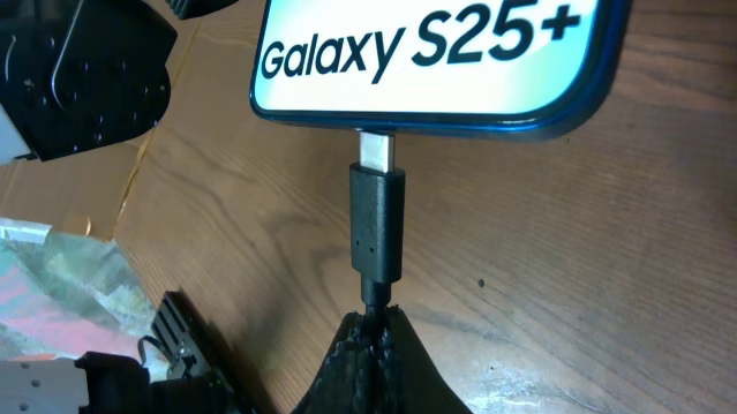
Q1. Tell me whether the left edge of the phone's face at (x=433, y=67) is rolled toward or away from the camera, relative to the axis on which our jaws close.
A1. away from the camera

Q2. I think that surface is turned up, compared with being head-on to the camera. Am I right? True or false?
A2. true

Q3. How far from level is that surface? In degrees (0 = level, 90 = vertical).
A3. 7°

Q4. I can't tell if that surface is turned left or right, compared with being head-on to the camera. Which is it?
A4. left

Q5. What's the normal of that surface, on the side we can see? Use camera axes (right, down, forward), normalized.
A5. (-0.60, -0.11, -0.79)

